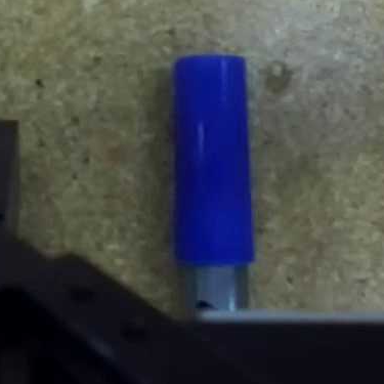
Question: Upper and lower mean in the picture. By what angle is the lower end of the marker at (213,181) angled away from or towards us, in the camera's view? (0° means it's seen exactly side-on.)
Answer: 3 degrees away from us

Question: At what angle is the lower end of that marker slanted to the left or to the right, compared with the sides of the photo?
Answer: 3 degrees to the right

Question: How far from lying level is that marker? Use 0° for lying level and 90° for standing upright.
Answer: 2 degrees

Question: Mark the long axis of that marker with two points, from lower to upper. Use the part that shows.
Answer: (220,314) and (206,55)

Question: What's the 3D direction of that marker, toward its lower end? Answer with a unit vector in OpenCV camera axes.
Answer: x=0.04, y=1.00, z=0.06

